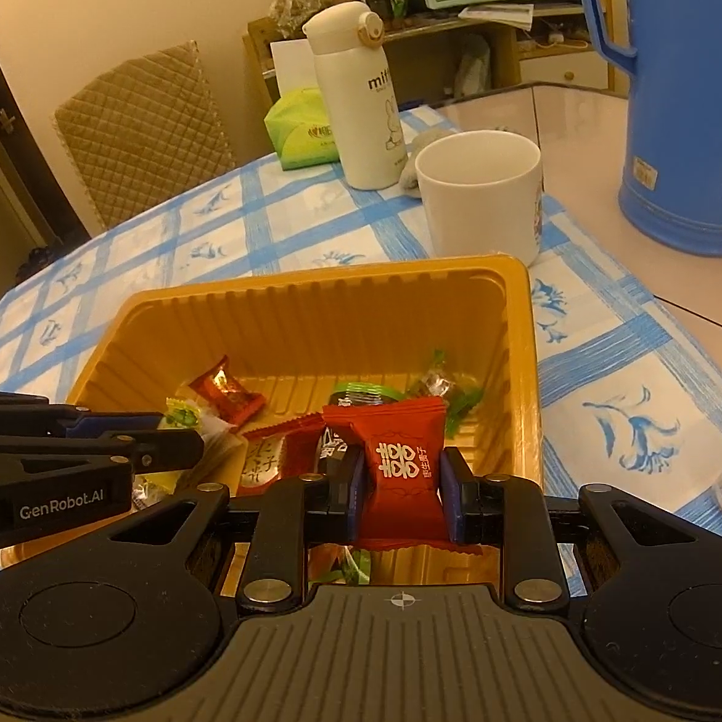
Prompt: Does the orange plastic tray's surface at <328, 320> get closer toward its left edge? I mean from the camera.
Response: no

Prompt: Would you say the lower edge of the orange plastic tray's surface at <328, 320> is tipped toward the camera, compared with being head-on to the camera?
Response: no

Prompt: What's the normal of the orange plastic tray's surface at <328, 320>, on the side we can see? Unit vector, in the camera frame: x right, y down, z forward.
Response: [-0.24, 0.60, -0.77]

